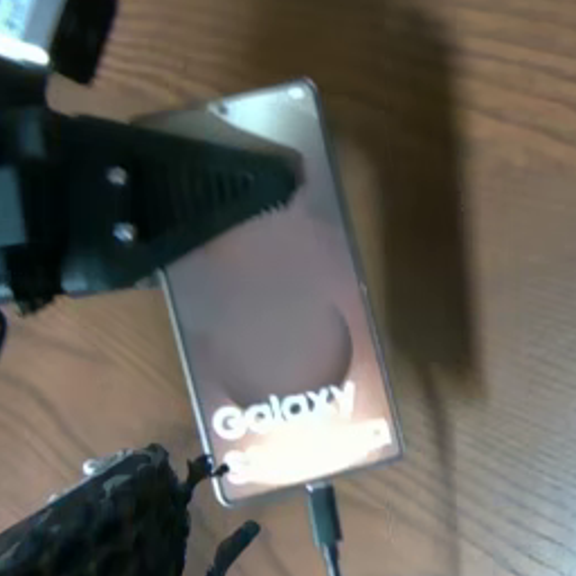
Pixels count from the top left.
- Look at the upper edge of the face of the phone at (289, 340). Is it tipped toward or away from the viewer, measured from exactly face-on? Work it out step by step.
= Normal (right, down, forward): x=-0.21, y=0.08, z=-0.98
Result: Toward the viewer.
